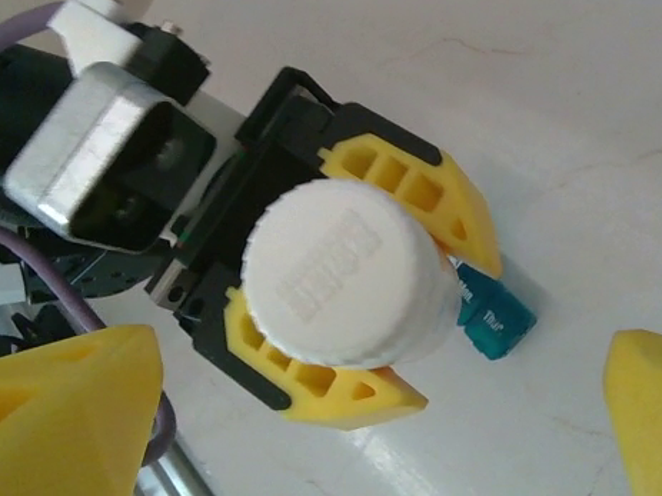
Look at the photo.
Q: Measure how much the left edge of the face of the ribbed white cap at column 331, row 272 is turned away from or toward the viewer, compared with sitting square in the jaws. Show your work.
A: Normal (right, down, forward): [-0.25, -0.18, -0.95]
Line between the fingertips: [1.00, 0.01, -0.08]
Result: 10 degrees away from the viewer
